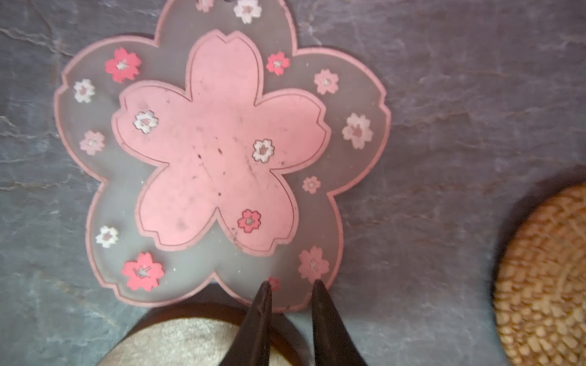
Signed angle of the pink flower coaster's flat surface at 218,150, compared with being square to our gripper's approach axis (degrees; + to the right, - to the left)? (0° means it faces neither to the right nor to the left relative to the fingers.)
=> 2
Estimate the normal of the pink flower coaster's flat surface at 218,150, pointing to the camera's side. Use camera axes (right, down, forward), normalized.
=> x=0.04, y=0.01, z=-1.00
